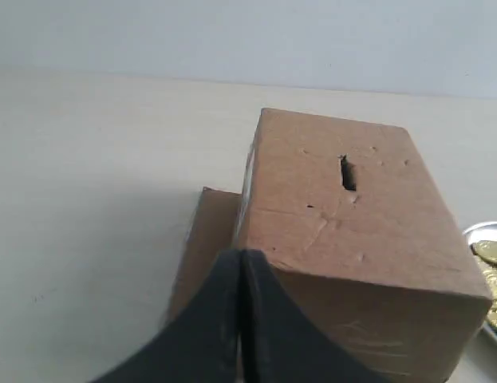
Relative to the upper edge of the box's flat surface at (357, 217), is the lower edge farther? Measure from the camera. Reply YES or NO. NO
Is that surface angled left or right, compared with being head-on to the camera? Right
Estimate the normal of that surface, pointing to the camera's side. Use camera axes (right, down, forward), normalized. [0.10, -0.78, -0.62]
